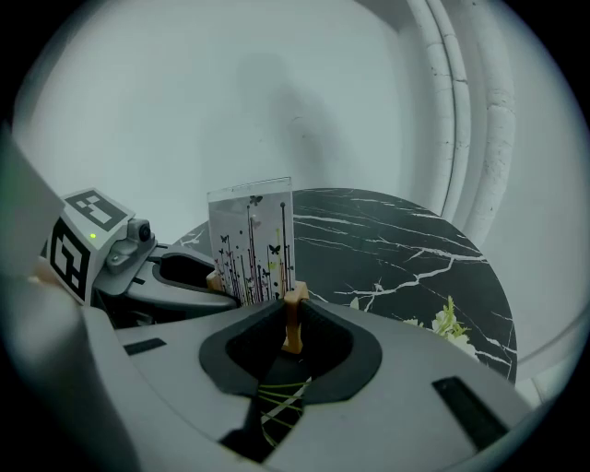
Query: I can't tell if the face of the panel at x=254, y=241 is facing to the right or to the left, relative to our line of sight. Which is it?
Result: Left.
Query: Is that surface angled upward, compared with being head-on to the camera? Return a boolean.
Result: False
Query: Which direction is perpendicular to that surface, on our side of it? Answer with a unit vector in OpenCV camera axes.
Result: [-0.35, 0.14, -0.93]
